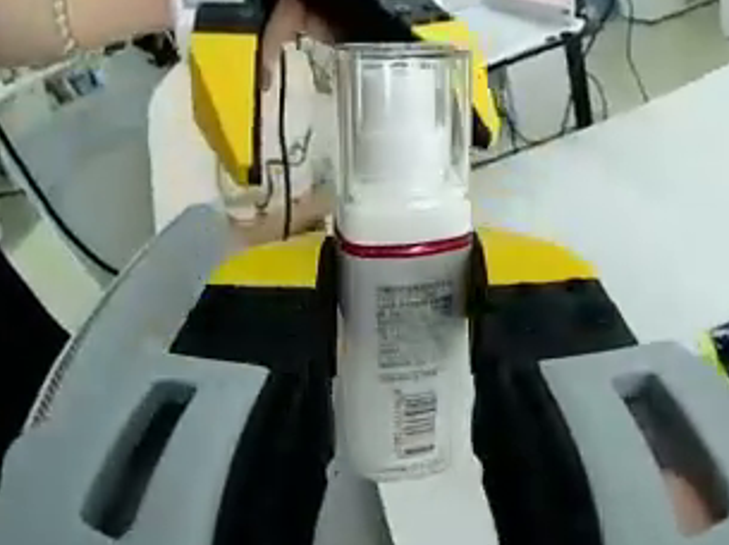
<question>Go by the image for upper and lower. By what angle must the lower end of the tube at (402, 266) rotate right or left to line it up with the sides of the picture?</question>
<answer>0 degrees.</answer>
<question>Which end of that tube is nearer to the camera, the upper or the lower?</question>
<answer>Upper.</answer>
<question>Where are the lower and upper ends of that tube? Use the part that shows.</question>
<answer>(403, 479) and (402, 46)</answer>
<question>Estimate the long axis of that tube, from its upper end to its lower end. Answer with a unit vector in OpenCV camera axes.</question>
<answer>x=0.02, y=0.90, z=0.44</answer>
